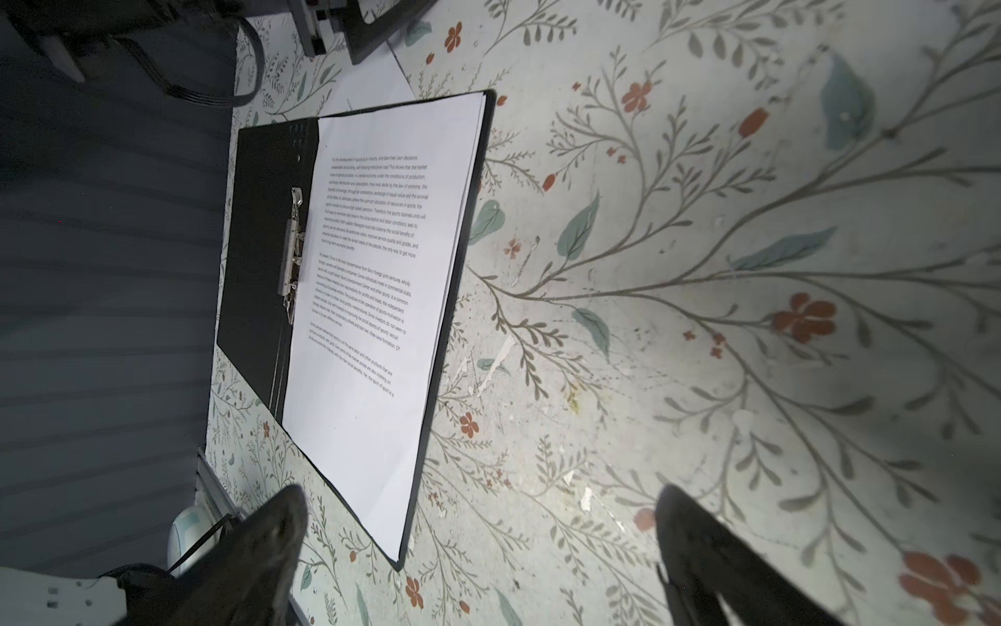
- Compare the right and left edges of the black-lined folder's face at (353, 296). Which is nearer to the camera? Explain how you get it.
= Normal (right, down, forward): [-0.60, -0.02, -0.80]
Result: the right edge
